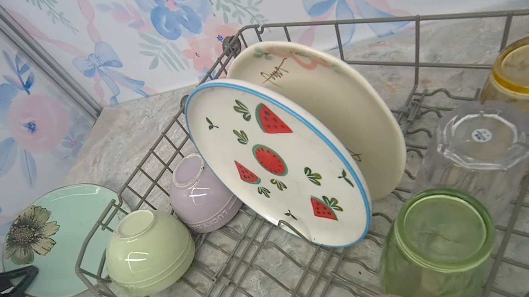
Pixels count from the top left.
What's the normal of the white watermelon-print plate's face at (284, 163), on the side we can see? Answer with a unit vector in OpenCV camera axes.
[-0.56, 0.69, -0.47]

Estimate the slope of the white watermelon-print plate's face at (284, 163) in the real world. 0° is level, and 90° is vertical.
85 degrees

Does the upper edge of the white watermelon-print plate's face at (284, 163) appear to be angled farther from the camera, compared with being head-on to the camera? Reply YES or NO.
NO

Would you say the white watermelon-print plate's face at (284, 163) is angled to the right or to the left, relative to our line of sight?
to the left

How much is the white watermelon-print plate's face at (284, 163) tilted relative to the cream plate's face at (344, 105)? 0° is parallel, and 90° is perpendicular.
6 degrees

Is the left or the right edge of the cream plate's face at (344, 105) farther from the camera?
the left edge

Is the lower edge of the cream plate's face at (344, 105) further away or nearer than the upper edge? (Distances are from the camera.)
further away

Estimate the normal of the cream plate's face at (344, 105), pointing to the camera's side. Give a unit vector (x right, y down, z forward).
[-0.64, 0.65, -0.41]

